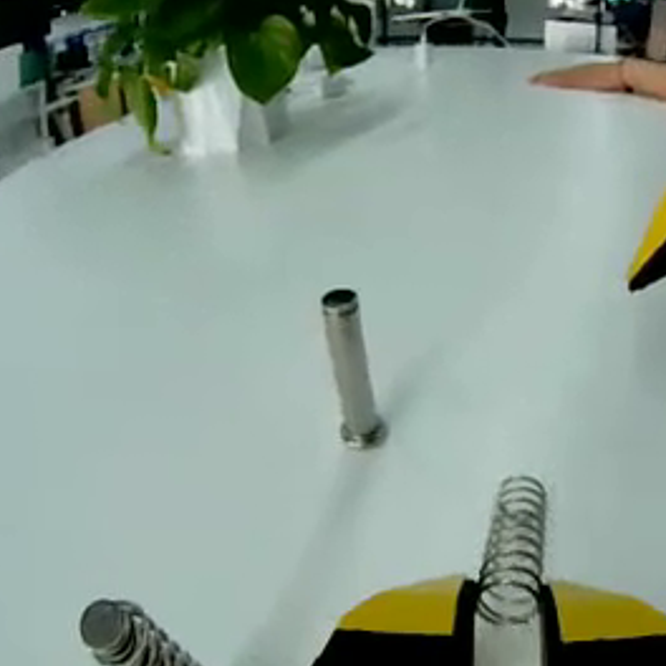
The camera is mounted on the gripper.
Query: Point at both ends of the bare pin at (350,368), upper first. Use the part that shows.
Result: (335,289) and (368,448)
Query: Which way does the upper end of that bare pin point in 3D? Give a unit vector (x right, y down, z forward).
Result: x=-0.17, y=-0.80, z=-0.57
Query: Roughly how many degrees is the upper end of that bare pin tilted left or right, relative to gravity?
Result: left by 1°
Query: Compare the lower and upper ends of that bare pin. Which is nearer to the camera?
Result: upper
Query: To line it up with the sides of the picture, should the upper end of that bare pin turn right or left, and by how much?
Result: turn it right by 12°
